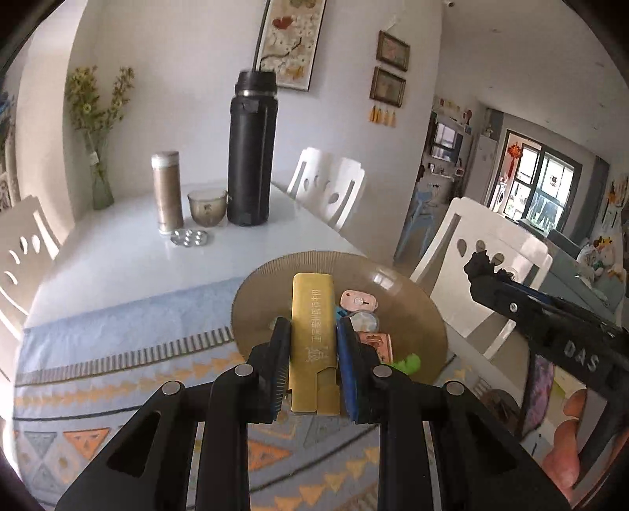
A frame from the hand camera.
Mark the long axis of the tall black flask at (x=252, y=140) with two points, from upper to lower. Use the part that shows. (x=261, y=55) and (x=249, y=226)
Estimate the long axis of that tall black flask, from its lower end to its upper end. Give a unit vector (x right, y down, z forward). [0.11, -0.88, -0.47]
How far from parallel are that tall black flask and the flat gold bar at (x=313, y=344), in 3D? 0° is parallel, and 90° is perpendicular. 65°
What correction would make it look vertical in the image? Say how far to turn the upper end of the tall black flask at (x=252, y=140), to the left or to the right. Turn it 4° left
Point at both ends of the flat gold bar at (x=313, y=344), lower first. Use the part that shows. (x=312, y=415) and (x=313, y=272)
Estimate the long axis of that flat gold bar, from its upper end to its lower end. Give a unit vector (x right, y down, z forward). [0.00, 0.80, -0.60]
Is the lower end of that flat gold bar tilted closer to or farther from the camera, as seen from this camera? Closer
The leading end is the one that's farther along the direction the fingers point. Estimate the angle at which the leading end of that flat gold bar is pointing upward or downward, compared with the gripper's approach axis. 40° up
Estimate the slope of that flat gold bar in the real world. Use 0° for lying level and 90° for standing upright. 21°
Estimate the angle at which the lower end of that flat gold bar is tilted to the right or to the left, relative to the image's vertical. 1° left
